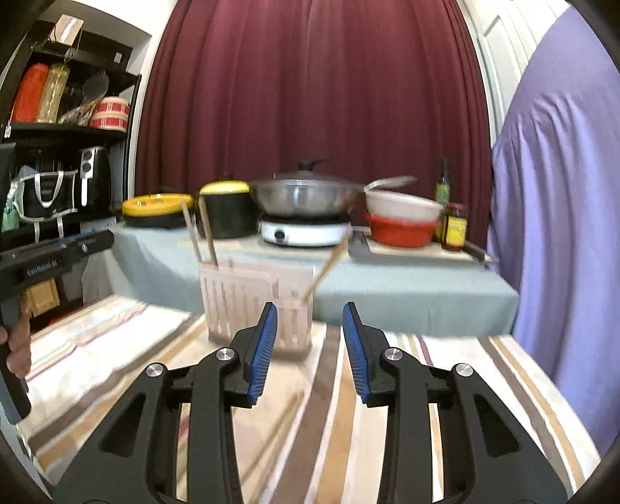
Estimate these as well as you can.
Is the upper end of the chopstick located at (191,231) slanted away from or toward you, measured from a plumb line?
toward
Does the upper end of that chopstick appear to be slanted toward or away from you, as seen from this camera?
toward
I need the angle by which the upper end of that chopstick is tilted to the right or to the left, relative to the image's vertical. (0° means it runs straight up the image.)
17 degrees left
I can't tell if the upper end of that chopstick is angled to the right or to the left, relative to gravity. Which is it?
left
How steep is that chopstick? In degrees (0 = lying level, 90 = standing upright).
73 degrees
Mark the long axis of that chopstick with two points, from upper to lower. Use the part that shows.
(182,199) and (201,263)
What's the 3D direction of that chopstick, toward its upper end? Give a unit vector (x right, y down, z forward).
x=-0.09, y=-0.87, z=-0.48
